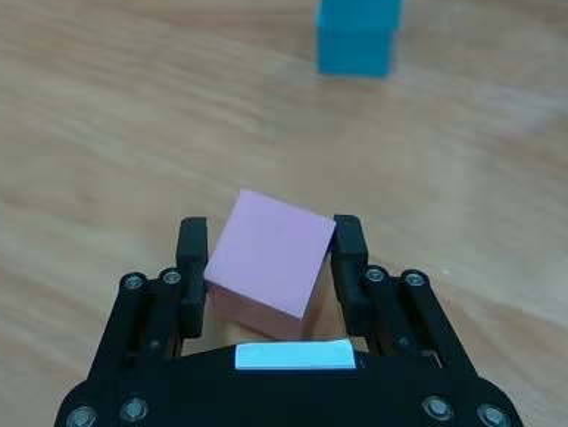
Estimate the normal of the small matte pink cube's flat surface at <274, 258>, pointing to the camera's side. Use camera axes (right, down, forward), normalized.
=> x=-0.07, y=-0.47, z=-0.88
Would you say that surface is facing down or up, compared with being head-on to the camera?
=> Up
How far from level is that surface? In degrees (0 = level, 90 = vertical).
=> 2°
